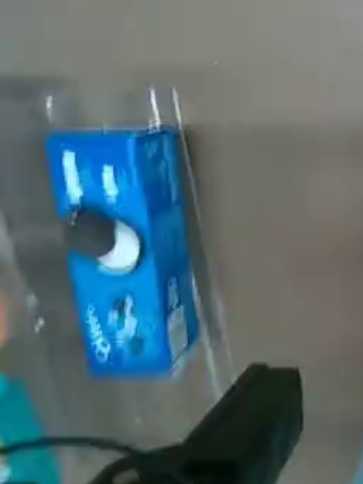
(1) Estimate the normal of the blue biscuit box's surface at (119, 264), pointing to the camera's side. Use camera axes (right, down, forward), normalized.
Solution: x=-0.45, y=0.30, z=-0.84
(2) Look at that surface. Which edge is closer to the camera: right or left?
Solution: the right edge
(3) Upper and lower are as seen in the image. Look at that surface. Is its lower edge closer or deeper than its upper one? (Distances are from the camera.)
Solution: deeper
